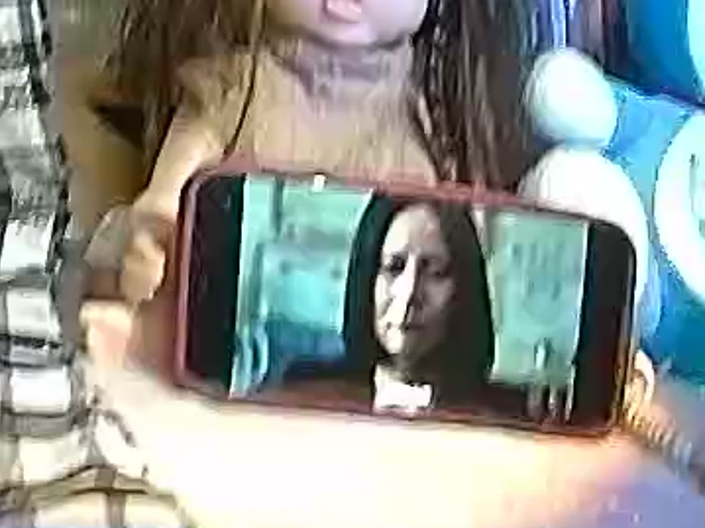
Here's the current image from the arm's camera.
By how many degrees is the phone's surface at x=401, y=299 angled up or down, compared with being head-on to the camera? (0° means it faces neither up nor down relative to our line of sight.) 4° down
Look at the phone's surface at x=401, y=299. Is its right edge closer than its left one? Nope
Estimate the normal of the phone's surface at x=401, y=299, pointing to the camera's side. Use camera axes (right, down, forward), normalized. [0.30, 0.04, -0.95]
